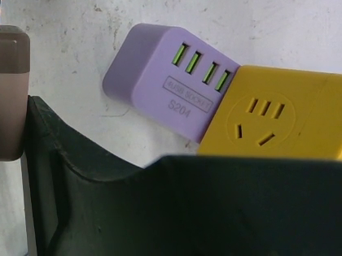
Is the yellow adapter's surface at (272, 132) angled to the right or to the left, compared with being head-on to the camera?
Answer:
To the left
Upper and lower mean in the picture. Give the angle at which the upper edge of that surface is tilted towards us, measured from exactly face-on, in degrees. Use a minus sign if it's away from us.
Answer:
-25
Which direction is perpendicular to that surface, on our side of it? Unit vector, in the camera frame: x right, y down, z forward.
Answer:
[-0.64, -0.37, -0.68]
